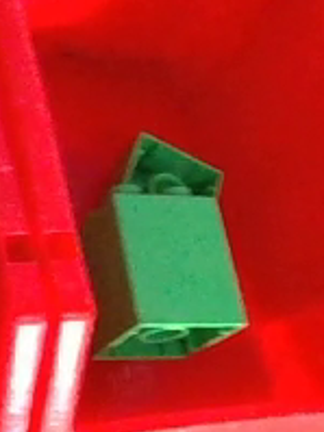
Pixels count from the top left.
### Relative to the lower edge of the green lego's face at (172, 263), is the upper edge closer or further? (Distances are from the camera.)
further

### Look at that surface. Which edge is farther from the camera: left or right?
the right edge

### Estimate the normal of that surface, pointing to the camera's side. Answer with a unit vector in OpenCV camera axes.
(0.45, -0.45, -0.77)

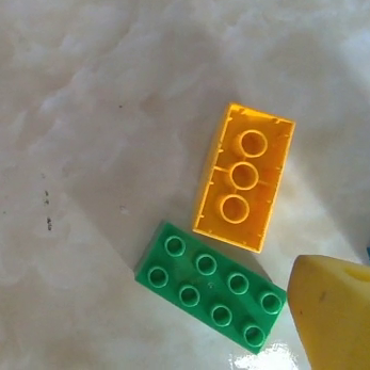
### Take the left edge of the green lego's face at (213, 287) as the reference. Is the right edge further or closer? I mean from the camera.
further

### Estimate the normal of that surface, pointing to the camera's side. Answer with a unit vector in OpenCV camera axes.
(0.15, 0.00, -0.99)

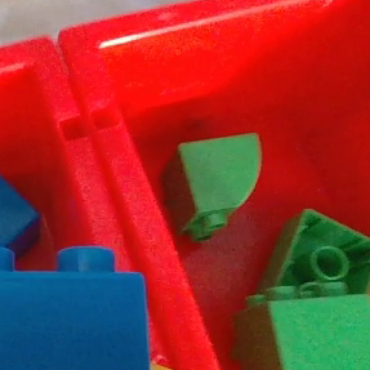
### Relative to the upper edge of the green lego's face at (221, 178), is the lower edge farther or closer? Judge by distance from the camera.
closer

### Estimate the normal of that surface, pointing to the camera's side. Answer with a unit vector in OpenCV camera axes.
(0.26, -0.37, -0.89)

